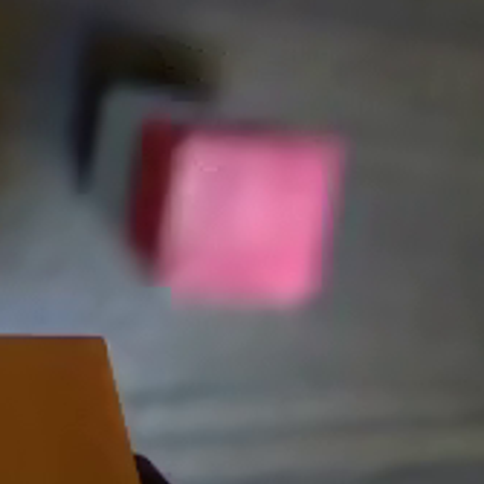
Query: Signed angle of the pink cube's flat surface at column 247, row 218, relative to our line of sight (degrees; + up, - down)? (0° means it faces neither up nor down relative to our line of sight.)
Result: -22
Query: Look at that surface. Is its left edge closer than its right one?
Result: yes
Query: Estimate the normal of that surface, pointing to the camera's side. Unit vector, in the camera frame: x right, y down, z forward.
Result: x=0.27, y=0.39, z=-0.88
